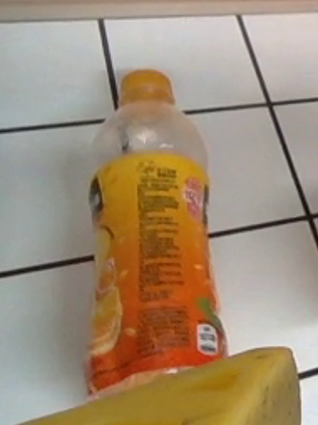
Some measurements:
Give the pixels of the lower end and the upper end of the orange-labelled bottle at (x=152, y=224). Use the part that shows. (x=156, y=385) and (x=150, y=69)
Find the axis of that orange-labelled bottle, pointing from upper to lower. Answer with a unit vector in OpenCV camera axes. [0.04, 0.82, -0.57]
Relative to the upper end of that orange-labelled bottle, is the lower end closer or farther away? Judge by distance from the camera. closer
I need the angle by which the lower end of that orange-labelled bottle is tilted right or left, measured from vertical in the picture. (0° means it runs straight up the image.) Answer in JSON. {"direction": "right", "degrees": 1}
